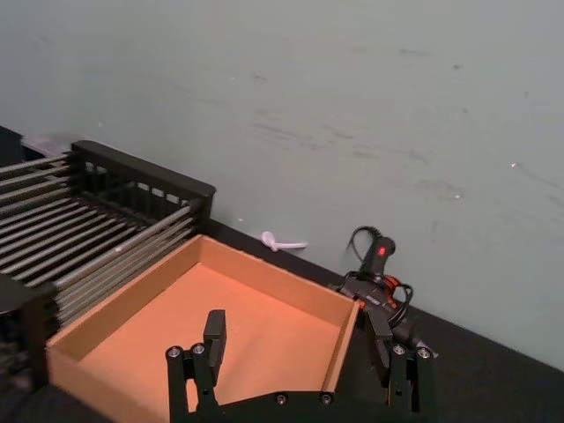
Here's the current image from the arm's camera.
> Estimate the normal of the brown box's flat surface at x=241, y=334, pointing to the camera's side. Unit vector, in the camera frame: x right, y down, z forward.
(0.21, -0.88, -0.43)
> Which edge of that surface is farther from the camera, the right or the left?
right
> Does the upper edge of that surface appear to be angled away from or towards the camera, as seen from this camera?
away
